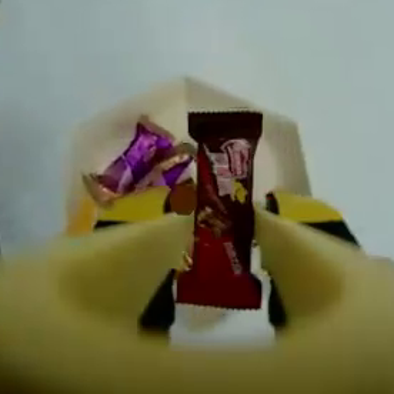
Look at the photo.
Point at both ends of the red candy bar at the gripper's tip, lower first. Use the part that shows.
(217,308) and (229,109)

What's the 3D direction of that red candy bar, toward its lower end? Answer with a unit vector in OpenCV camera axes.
[-0.09, 0.99, -0.10]

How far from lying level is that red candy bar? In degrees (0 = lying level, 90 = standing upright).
6 deg

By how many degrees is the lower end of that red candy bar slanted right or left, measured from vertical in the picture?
left by 4 deg

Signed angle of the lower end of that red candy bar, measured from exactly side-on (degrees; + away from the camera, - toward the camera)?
-4

